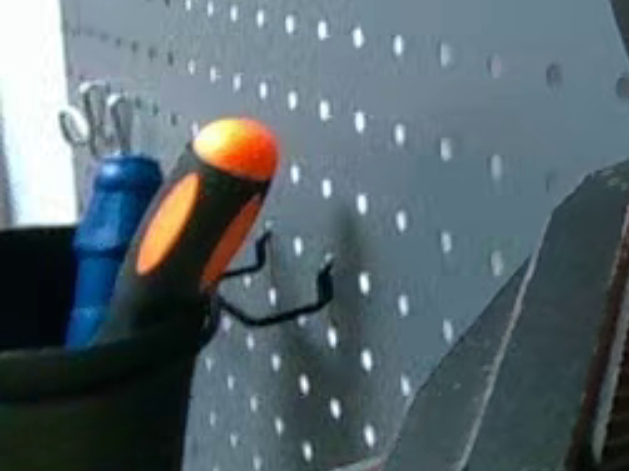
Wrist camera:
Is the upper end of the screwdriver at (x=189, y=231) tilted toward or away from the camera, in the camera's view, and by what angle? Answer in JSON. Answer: {"direction": "toward", "degrees": 29}
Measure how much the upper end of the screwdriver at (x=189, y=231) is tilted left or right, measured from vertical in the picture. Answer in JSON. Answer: {"direction": "right", "degrees": 31}
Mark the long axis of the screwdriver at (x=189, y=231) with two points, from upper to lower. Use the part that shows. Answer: (x=254, y=121) and (x=117, y=349)
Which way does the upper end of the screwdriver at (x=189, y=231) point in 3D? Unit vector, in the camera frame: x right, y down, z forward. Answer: [0.44, -0.78, -0.44]
